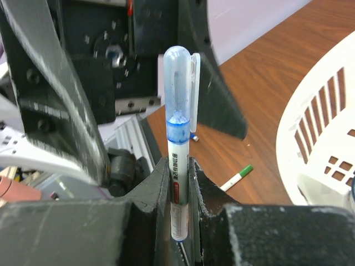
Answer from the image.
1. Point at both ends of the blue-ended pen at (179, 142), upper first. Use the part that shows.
(179, 46) and (179, 240)
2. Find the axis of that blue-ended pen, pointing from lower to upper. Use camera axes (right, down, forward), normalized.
(-0.01, -0.86, -0.51)
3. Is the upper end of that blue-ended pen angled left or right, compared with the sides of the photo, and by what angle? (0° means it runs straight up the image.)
0 degrees.
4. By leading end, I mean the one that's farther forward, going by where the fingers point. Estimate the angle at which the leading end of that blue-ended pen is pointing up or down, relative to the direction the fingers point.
Up by 71 degrees.
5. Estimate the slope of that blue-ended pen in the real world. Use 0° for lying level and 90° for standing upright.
56 degrees.
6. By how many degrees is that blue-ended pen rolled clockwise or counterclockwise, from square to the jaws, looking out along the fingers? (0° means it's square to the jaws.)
0 degrees.
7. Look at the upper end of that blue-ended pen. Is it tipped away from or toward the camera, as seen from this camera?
Toward.
